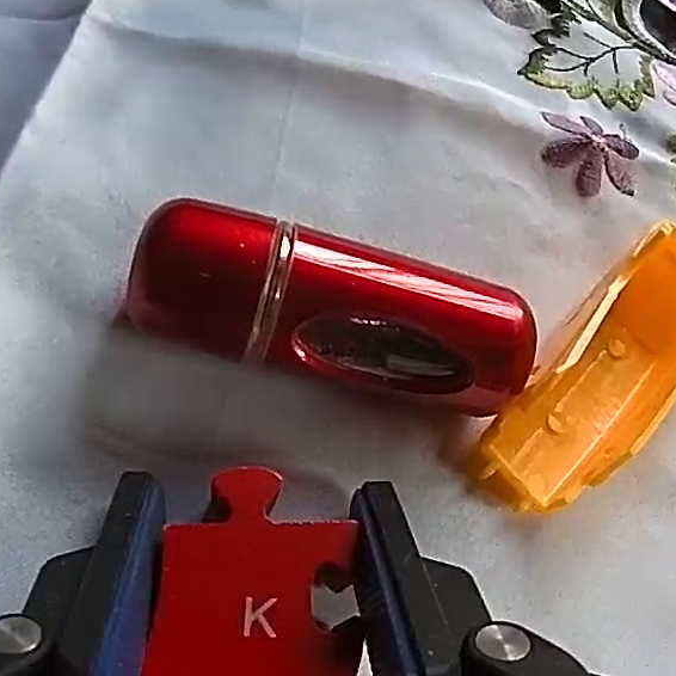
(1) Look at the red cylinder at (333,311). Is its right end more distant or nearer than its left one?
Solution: more distant
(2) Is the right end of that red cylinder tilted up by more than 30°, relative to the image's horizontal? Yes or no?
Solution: no
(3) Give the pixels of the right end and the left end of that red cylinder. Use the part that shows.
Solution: (532,363) and (133,260)
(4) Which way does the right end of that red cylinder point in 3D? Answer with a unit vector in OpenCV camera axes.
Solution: [0.95, 0.24, 0.17]
